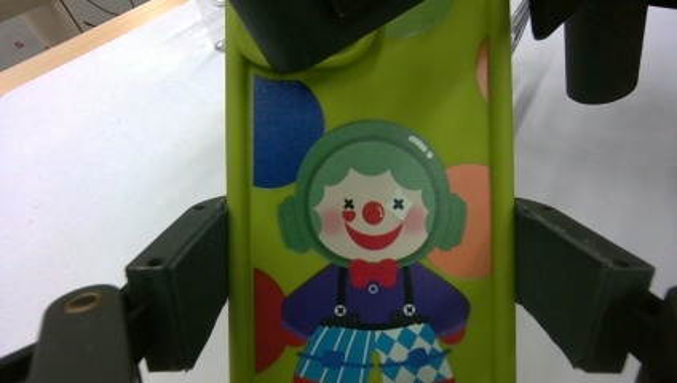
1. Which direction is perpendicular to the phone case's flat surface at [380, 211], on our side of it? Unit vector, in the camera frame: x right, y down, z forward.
[-0.01, 0.06, -1.00]
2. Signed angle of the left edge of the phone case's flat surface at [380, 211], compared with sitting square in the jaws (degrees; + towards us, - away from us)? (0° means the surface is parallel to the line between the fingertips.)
-1
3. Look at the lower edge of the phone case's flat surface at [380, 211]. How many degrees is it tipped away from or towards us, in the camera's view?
away from us by 7°
